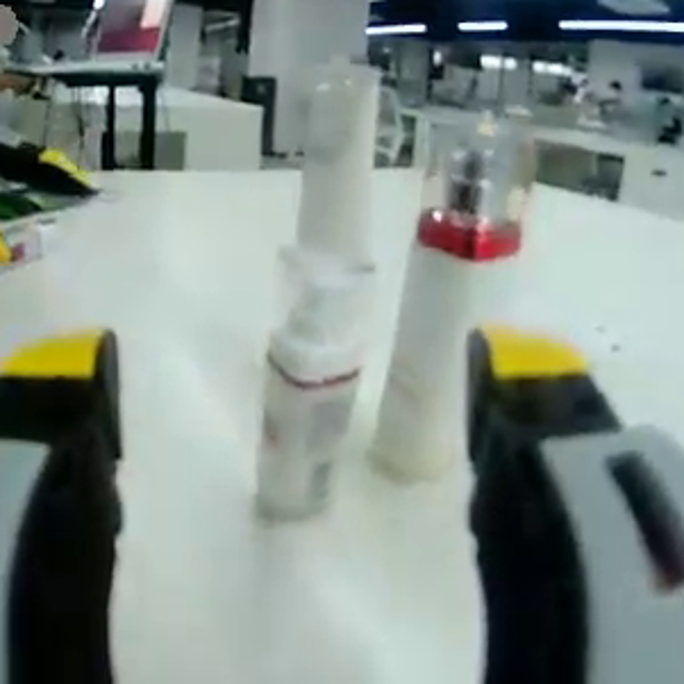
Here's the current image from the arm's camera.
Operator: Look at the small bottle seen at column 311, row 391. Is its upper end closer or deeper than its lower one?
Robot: Closer
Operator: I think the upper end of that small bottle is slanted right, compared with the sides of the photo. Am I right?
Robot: Yes
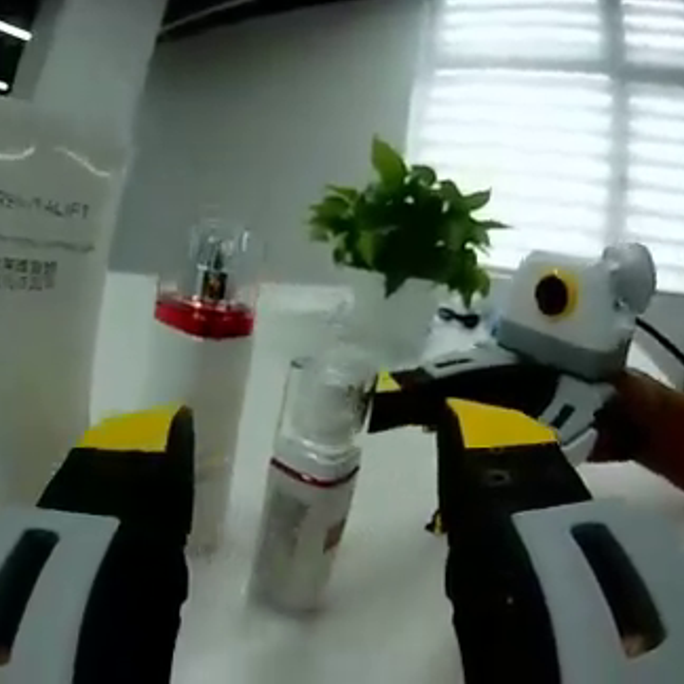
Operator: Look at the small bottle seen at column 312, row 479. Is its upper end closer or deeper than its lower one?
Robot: Closer
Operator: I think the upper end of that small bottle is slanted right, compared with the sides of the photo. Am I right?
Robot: Yes
